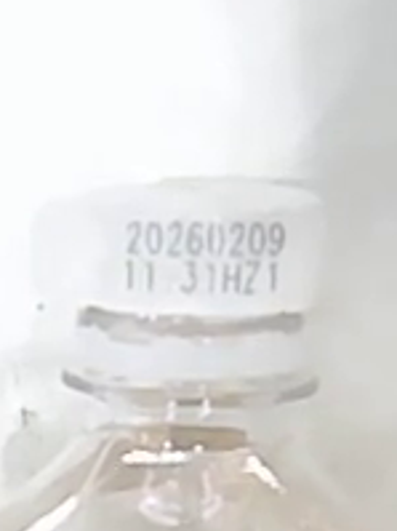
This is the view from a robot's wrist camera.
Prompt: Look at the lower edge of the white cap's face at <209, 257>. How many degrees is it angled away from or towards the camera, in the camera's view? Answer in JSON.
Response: {"direction": "away", "degrees": 7}

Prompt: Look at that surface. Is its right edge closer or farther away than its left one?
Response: closer

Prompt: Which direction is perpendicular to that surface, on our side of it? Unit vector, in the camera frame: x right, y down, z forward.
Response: [-0.15, 0.13, -0.98]

